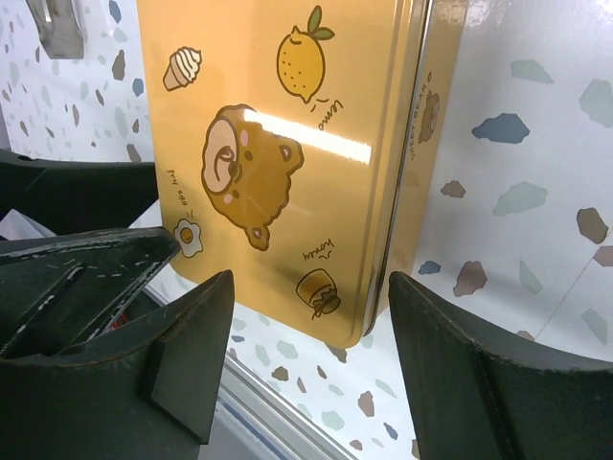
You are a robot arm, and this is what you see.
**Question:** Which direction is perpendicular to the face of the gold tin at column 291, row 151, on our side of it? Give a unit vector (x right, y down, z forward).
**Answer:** x=-0.55, y=0.33, z=-0.77

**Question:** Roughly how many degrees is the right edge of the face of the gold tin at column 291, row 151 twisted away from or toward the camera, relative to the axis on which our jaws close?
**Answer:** toward the camera by 32 degrees

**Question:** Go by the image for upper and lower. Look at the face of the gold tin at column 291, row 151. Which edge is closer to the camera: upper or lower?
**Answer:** the upper edge

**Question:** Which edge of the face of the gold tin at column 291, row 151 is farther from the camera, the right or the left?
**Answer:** the left edge

